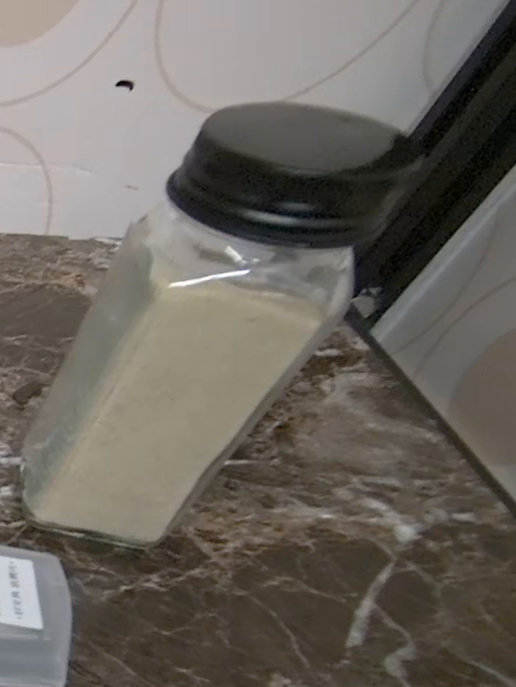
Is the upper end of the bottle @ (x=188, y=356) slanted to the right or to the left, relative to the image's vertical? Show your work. Ends: upper (x=343, y=110); lower (x=73, y=540)
Result: Right.
